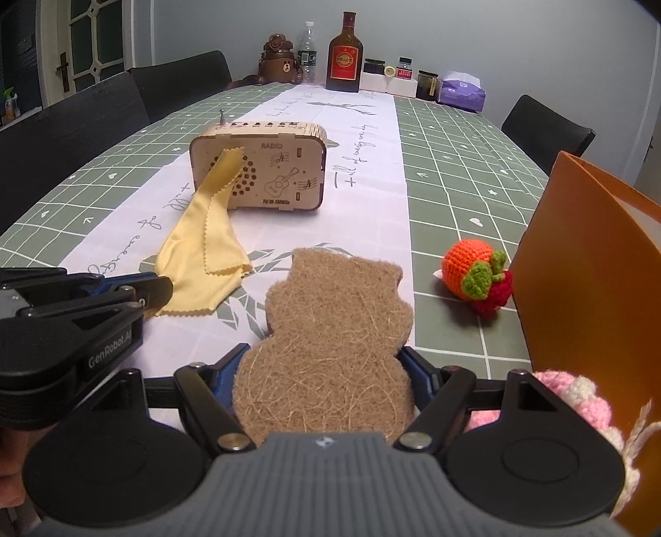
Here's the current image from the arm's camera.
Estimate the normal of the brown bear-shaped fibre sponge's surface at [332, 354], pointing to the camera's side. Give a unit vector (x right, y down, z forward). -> (0.08, -0.74, -0.67)
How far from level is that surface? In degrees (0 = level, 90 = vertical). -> 1 degree.
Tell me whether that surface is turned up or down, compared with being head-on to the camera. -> Up.
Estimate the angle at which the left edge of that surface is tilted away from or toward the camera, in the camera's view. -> 6 degrees toward.
